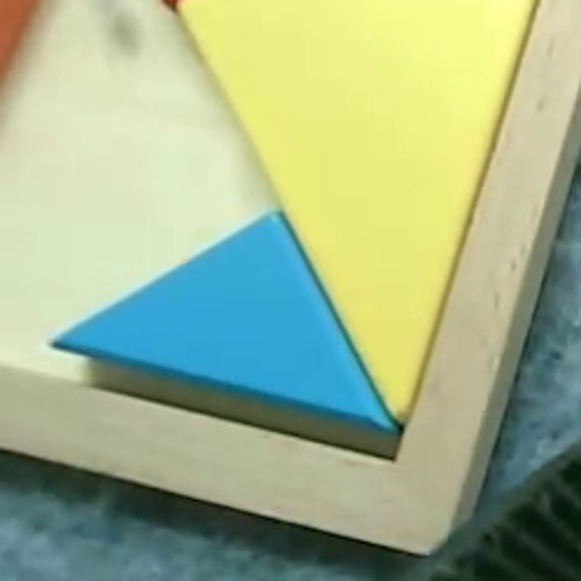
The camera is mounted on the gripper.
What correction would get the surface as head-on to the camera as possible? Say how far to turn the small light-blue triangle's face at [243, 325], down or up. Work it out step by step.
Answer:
Normal (right, down, forward): (-0.40, -0.15, -0.90)
Result: Turn it down by 8 deg
